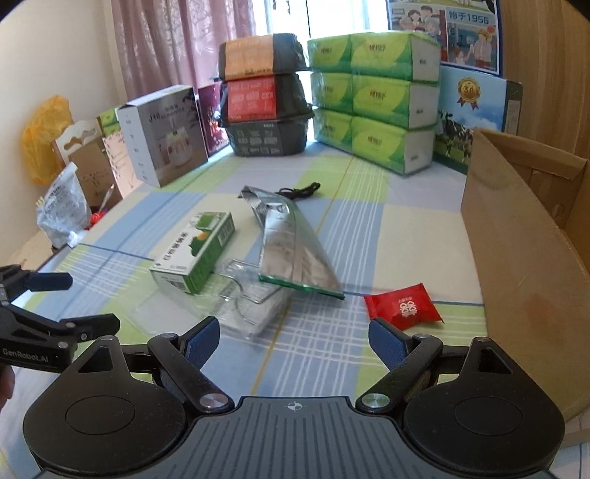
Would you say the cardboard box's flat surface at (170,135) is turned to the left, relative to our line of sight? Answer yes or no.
no
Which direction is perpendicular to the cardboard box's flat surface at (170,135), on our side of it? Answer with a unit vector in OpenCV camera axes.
x=0.79, y=0.33, z=-0.51
